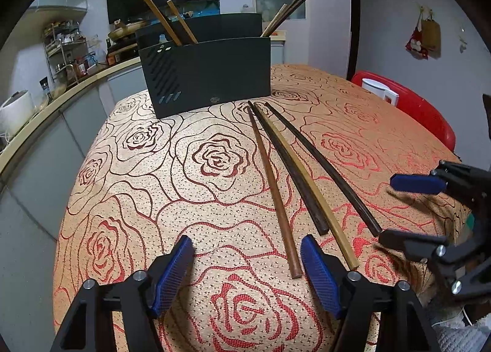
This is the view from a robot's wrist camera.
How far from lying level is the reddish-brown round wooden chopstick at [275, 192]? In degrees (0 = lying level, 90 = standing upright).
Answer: 0°
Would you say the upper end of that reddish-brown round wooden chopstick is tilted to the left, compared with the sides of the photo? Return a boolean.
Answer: true
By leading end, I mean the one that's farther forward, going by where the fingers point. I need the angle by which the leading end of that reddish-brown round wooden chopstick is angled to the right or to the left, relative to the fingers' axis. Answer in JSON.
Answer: {"direction": "left", "degrees": 7}
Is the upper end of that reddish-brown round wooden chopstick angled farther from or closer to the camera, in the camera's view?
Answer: farther
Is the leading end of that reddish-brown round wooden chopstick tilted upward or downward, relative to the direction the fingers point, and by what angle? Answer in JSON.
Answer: {"direction": "up", "degrees": 32}
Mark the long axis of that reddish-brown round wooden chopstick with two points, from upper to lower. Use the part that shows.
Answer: [248, 107] and [297, 278]
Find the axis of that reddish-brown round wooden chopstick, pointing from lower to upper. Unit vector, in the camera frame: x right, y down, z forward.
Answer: [-0.11, -0.68, 0.73]
